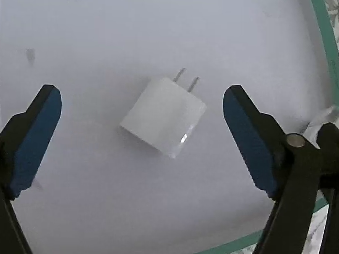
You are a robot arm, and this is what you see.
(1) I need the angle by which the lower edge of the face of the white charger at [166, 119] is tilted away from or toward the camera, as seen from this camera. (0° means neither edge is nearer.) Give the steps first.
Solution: Normal (right, down, forward): [0.26, 0.06, -0.96]
Result: away by 2 deg
